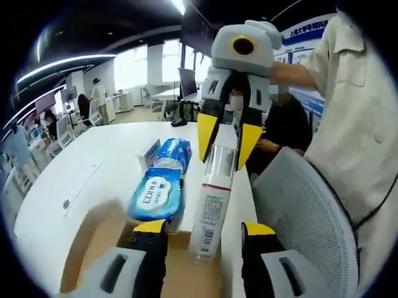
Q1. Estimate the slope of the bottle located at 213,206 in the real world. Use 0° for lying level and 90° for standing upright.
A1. 44 degrees

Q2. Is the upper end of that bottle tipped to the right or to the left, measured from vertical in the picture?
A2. Right

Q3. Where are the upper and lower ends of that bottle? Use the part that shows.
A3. 225,146 and 199,264

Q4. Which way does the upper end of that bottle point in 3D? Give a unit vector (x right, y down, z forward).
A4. (0.21, -0.95, 0.23)

